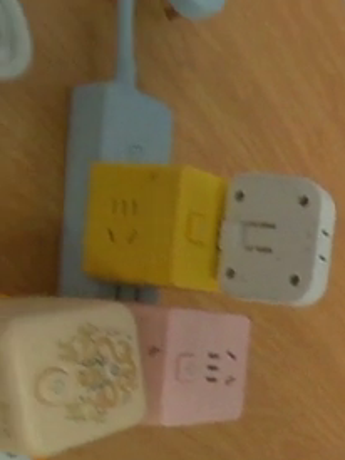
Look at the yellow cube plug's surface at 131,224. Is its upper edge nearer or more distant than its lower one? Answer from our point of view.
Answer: More distant.
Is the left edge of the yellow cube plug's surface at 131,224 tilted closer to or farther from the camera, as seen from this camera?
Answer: Farther.
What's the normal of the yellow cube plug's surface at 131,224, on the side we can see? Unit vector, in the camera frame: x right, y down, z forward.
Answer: [-0.71, -0.14, -0.69]
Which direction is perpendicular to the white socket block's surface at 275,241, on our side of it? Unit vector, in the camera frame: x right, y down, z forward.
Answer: [-0.63, -0.17, -0.76]
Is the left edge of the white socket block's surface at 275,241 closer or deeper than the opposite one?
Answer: Deeper.
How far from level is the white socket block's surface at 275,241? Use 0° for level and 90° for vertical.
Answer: 86 deg.
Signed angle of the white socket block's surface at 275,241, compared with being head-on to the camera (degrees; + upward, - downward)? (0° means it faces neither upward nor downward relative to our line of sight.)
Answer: 11
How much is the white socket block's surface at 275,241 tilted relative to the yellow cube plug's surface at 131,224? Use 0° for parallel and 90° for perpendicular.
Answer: 6 deg.
